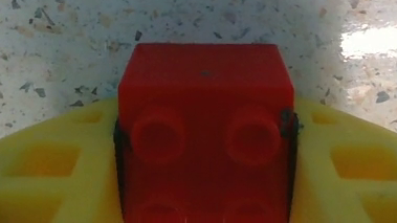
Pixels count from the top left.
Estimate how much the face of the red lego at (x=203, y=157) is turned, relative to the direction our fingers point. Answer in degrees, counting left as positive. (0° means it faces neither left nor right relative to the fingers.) -1
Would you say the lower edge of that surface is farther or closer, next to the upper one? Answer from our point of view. Farther.
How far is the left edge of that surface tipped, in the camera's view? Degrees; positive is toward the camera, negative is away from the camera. 0
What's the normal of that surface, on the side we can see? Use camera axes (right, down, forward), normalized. (-0.01, 0.44, -0.90)
